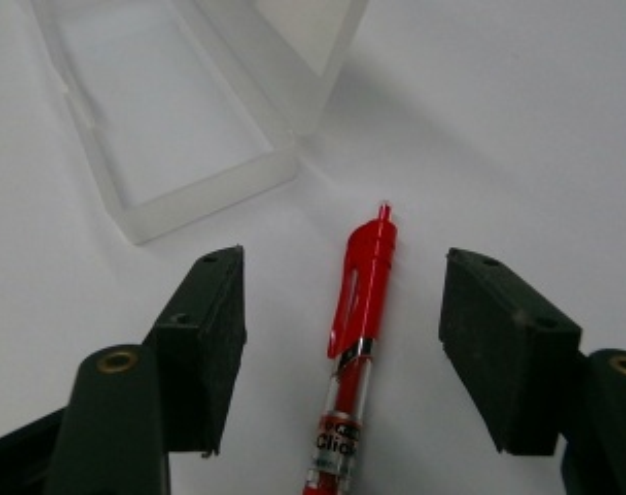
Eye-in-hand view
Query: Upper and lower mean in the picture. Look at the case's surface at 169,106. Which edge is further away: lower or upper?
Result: Upper
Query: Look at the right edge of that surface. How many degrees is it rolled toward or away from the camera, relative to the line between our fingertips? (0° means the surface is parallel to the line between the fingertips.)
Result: Toward by 3 degrees
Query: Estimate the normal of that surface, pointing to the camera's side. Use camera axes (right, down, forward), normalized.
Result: x=-0.02, y=-0.53, z=-0.85
